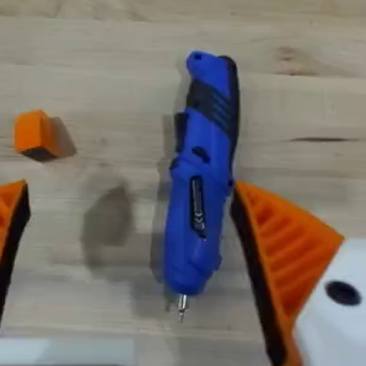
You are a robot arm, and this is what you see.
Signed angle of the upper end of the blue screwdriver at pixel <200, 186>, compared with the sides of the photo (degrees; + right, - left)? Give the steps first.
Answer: Ends: upper <218, 53>; lower <182, 321>
Result: 8
